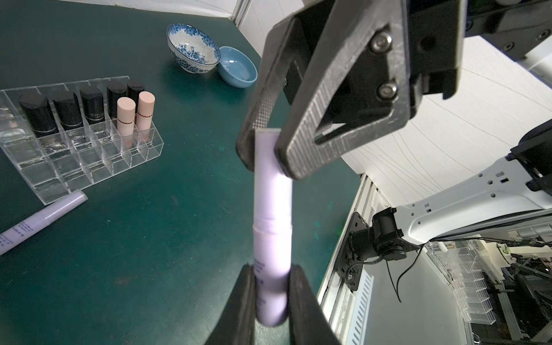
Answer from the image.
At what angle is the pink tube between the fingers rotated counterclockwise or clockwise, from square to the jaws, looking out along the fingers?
CCW by 3 deg.

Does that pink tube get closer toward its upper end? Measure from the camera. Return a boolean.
True

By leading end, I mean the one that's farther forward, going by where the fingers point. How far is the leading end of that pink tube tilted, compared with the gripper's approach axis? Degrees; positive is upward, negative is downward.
69

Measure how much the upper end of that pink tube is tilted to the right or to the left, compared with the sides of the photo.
Left by 3 deg.

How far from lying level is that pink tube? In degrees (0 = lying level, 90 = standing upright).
30 deg.

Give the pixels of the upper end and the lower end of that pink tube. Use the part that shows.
x=266, y=128 and x=277, y=326

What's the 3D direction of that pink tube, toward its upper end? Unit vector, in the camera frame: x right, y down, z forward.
x=-0.06, y=-0.99, z=-0.14

